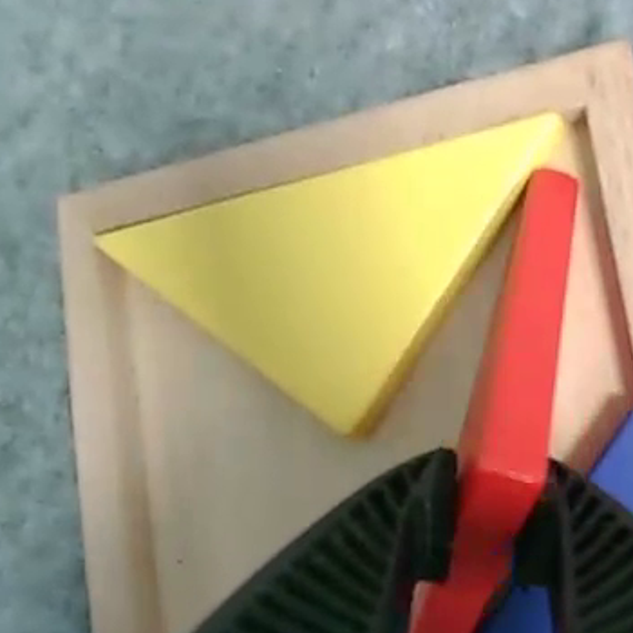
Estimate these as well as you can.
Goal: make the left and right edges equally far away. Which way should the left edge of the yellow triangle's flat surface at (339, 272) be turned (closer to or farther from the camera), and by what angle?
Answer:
turn it closer to the camera by 27°
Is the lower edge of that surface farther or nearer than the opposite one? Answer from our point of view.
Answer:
nearer
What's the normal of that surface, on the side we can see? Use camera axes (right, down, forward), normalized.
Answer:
[-0.47, -0.12, -0.87]
